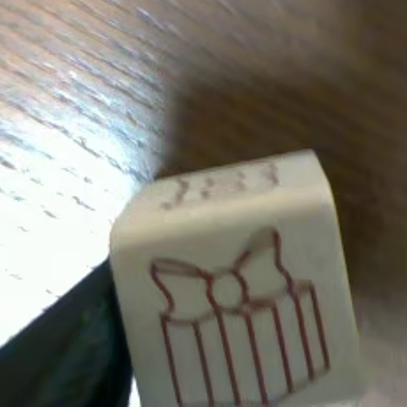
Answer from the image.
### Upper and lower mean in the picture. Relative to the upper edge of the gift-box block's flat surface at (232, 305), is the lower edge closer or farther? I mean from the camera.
Farther

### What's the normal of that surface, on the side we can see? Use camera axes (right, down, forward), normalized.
x=-0.05, y=0.26, z=-0.97

